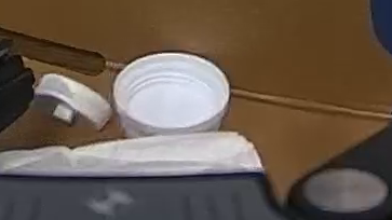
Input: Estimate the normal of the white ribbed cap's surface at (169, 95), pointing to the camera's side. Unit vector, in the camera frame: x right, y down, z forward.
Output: [0.02, -0.65, -0.76]
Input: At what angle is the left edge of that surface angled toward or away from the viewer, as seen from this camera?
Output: 0 degrees.
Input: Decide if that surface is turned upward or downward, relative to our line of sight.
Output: Up.
